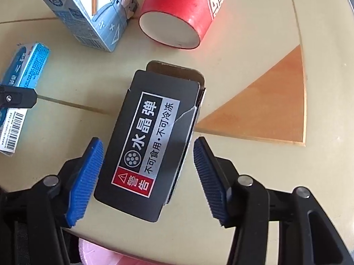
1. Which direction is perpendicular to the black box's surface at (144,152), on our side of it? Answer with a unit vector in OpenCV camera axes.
[-0.07, -0.07, -0.99]
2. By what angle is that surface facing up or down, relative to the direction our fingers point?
Up by 31°.
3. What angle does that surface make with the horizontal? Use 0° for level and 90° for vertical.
3°.
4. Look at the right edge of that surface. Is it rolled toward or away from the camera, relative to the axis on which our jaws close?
Toward the camera.
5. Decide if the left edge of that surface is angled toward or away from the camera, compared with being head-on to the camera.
Away from the camera.
